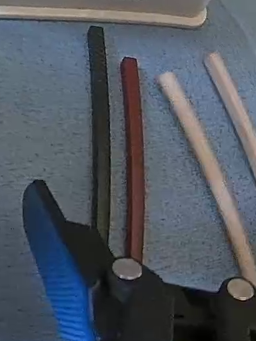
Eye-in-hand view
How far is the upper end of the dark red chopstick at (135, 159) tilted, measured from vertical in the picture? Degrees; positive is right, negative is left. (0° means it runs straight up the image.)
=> -2
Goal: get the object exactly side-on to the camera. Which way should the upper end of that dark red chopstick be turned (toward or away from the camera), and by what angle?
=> turn it 24° toward the camera
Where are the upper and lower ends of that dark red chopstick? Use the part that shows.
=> (127, 57) and (134, 262)
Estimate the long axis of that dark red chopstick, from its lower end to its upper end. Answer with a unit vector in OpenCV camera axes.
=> (-0.03, -0.93, 0.35)
